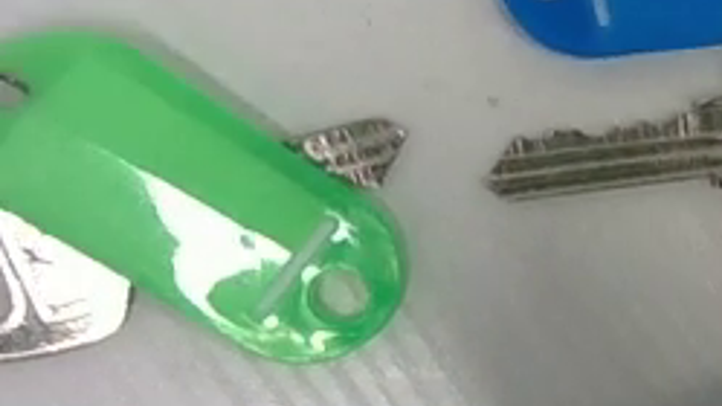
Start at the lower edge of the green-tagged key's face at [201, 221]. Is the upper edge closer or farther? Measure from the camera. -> Closer
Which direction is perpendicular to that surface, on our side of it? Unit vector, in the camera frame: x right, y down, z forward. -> x=-0.06, y=0.14, z=-0.99
